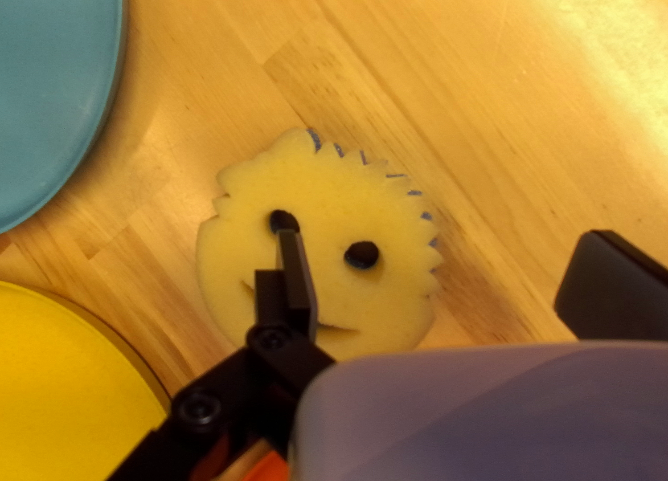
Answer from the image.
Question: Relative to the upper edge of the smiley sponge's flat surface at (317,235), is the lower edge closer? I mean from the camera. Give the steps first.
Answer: Normal (right, down, forward): (-0.08, 0.18, -0.98)
Result: no

